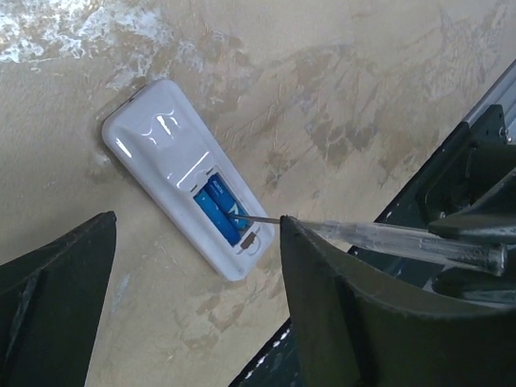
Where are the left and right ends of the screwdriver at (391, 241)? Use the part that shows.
(299, 223) and (506, 263)
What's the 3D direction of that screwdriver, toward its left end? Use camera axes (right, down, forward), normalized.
[-0.76, -0.10, 0.64]
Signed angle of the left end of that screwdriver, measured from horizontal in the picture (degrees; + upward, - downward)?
11
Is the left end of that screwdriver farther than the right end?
Yes.
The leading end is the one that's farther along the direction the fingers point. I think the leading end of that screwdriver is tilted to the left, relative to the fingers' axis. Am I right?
Yes.
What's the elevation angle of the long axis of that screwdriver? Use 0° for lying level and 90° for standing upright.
80 degrees.
